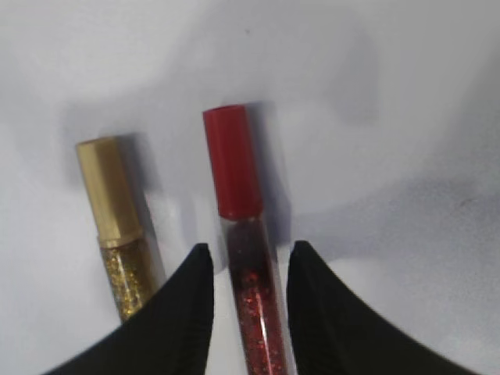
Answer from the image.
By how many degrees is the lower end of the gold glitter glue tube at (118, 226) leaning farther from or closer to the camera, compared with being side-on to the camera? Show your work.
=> Ends: lower (137, 316); upper (98, 138)
Axis, upper to lower (right, down, forward): (0.14, 0.96, 0.23)
Result: 16° farther
